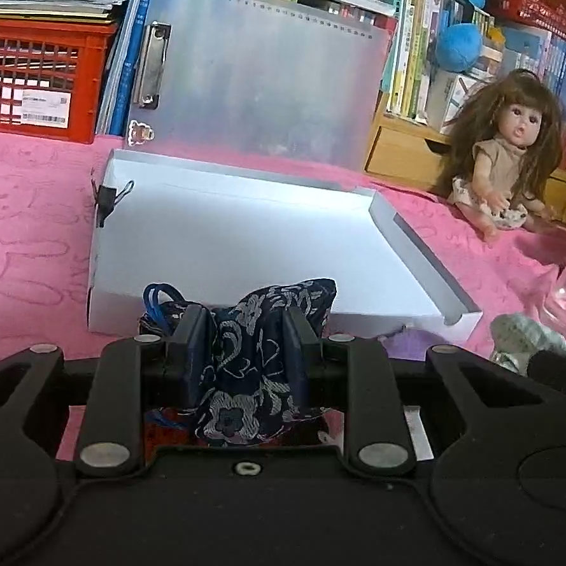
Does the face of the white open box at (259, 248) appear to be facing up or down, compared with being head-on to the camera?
Up.
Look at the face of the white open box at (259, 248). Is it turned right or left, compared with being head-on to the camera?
Right.
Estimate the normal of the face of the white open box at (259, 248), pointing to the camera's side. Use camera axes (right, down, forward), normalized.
[0.29, -0.78, -0.56]
